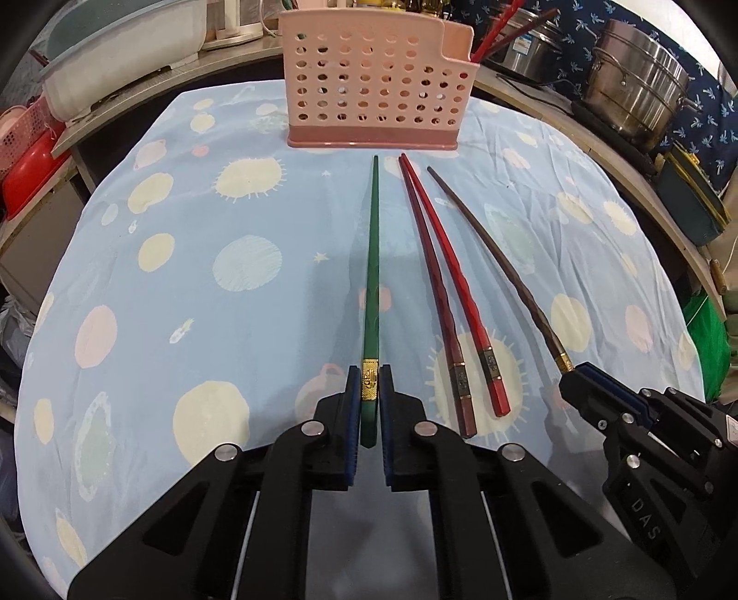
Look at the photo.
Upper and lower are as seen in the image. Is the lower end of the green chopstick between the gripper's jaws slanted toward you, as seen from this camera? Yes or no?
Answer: yes
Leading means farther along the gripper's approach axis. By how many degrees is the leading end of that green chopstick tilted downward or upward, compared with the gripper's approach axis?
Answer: 37 degrees upward
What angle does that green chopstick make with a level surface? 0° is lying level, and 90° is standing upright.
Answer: 7 degrees
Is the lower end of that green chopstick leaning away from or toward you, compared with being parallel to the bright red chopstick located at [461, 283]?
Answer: toward me
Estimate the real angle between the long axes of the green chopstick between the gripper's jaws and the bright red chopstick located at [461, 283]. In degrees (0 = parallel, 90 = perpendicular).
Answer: 13 degrees
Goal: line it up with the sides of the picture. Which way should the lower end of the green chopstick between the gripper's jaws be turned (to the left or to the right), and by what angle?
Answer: turn it 2 degrees to the right
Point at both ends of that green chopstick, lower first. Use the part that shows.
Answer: [367, 447] and [376, 155]
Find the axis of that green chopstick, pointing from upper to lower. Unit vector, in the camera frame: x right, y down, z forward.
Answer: (-0.03, 0.79, -0.61)
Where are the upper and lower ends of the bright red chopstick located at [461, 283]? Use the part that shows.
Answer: [403, 155] and [504, 416]
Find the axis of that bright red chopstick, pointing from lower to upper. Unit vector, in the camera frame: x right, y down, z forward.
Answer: (-0.17, -0.85, 0.50)
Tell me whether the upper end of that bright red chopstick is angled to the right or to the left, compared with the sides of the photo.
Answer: to the left
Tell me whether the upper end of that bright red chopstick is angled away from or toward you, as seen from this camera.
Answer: away from me
